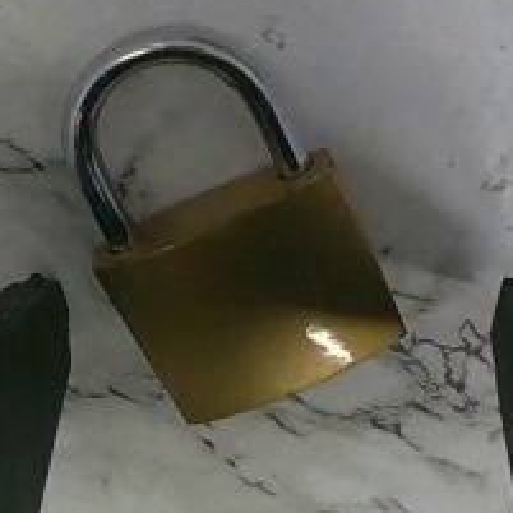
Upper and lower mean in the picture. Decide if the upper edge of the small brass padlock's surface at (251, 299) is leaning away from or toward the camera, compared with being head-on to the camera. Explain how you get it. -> Normal (right, down, forward): (0.06, 0.49, -0.87)
Result: Toward
